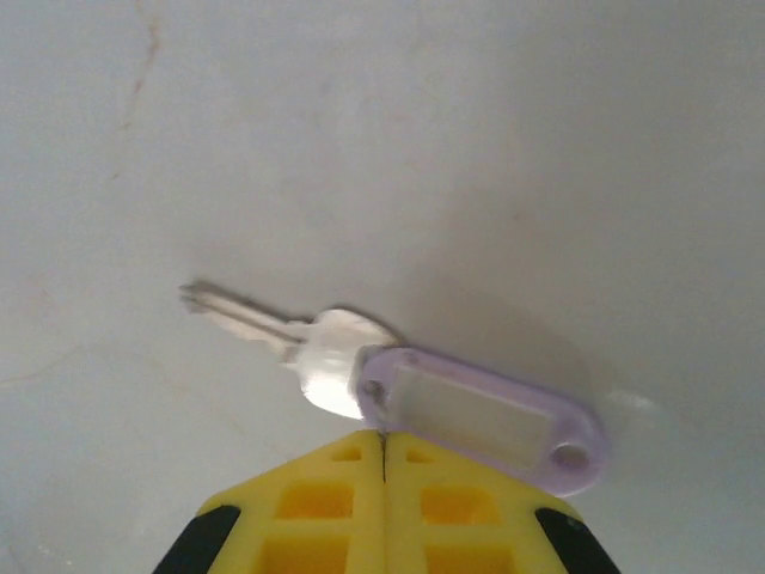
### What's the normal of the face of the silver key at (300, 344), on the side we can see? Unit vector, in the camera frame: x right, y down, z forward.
x=-0.36, y=0.37, z=-0.86

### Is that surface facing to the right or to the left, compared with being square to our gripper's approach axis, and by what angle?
21 deg left

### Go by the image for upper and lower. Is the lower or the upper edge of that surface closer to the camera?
upper

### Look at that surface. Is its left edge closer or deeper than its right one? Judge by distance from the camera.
deeper

